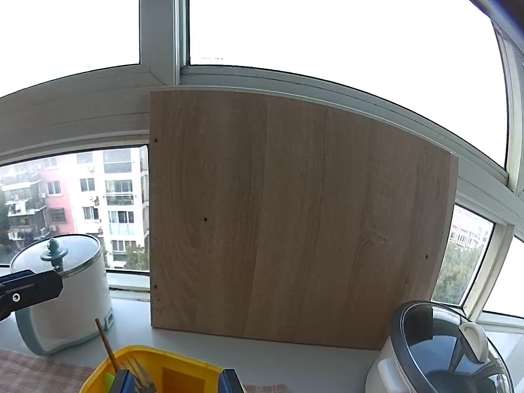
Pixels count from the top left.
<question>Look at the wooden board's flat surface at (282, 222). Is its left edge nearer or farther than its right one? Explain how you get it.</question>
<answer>Normal (right, down, forward): [0.10, 0.10, -0.99]
Result: nearer</answer>
